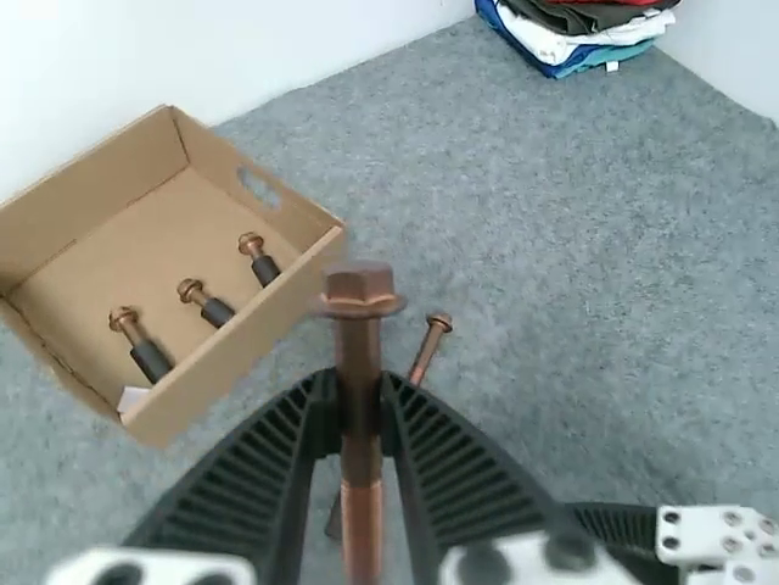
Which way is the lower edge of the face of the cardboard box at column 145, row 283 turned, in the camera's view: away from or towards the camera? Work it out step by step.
Normal (right, down, forward): (0.08, -0.52, -0.85)
Result: Towards

